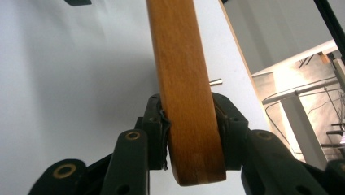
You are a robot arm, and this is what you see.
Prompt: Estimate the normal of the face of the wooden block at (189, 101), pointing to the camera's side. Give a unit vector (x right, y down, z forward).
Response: [0.04, -0.14, -0.99]

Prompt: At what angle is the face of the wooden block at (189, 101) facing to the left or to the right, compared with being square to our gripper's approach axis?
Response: To the right by 2°.

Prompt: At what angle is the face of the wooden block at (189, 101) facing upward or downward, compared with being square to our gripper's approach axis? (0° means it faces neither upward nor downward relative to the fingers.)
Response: Upward by 25°.

